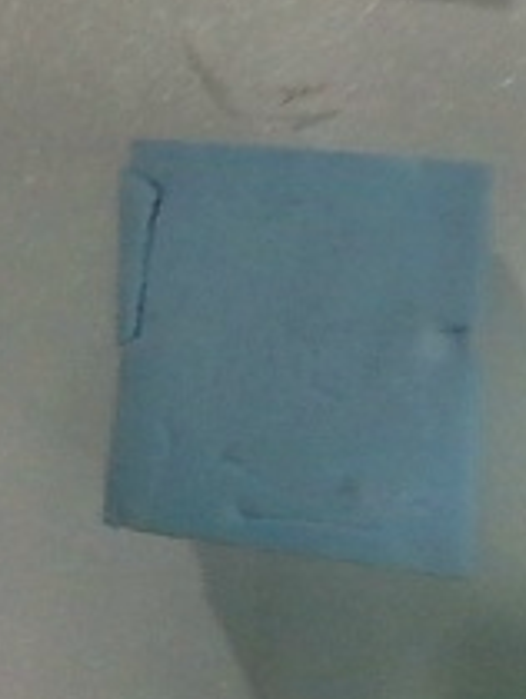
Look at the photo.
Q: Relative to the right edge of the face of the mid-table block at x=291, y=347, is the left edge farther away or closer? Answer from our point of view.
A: farther away
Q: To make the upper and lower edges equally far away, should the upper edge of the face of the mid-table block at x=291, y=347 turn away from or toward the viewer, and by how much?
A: turn it 5 degrees toward the viewer
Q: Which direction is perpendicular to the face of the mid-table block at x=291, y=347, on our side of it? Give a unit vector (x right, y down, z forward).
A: (-0.17, -0.09, -0.98)
